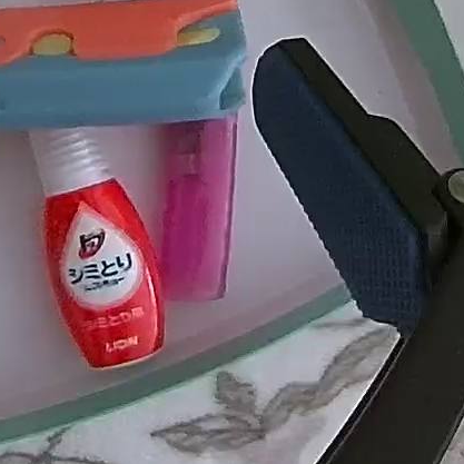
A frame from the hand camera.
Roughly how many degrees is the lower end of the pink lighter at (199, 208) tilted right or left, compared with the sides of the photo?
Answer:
Left by 4 degrees.
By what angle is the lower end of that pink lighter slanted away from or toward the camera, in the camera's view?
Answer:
Away by 1 degree.
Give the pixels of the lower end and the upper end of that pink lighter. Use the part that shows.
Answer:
(190, 301) and (204, 114)
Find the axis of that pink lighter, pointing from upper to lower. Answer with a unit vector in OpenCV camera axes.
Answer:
(-0.03, 1.00, 0.05)
